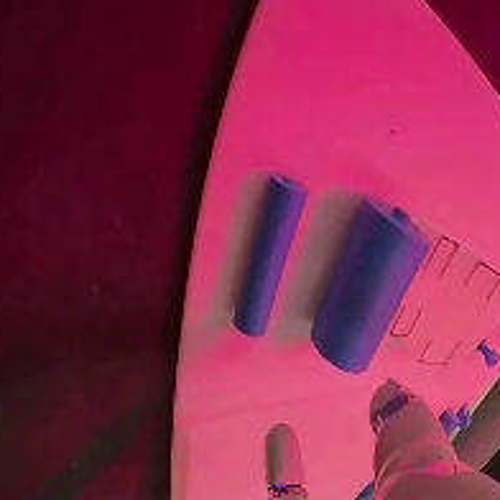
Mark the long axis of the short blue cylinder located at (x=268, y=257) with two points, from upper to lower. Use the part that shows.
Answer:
(x=291, y=179) and (x=247, y=335)
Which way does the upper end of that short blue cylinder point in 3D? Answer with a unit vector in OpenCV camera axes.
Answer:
x=0.26, y=-0.89, z=-0.37
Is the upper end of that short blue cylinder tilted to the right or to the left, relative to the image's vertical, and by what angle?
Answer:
16 deg to the right
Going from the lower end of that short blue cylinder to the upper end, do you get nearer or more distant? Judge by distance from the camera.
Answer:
nearer
